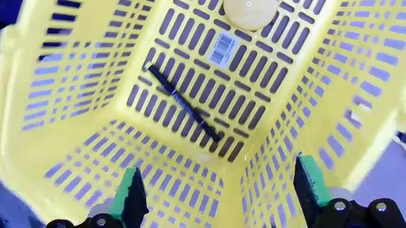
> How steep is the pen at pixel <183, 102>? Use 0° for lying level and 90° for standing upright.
2°.
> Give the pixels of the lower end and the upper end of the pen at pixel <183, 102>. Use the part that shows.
<219, 140> and <147, 63>
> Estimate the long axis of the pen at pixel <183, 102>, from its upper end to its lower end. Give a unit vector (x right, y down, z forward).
(0.68, 0.73, 0.10)
